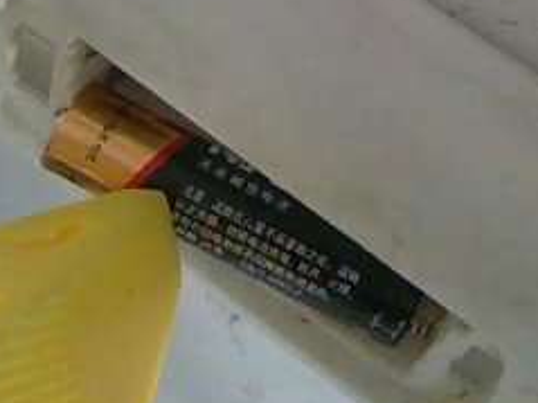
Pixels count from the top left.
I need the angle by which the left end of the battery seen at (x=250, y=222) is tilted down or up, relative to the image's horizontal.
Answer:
32 deg up
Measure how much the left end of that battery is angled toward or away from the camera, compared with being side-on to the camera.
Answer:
5 deg away
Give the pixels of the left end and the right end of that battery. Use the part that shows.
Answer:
(x=65, y=107) and (x=434, y=334)
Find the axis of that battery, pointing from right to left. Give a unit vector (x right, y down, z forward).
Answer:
[-0.85, -0.52, 0.08]
